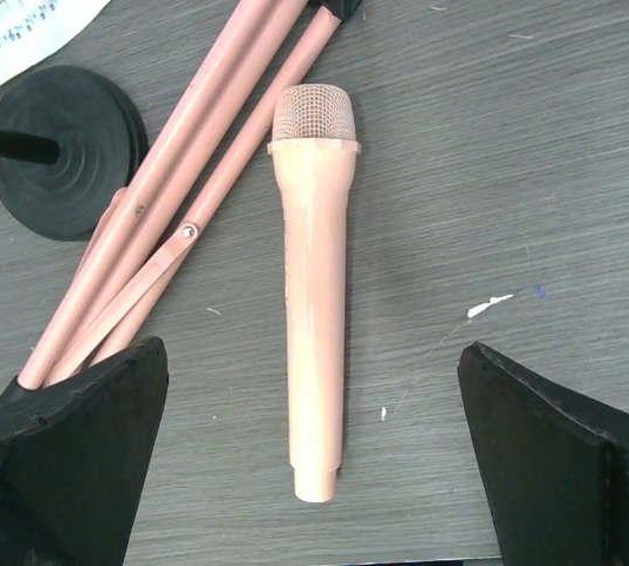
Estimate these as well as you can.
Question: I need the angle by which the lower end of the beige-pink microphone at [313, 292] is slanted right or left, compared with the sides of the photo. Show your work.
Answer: Ends: lower [317, 501]; upper [310, 84]
Result: 1 degree right

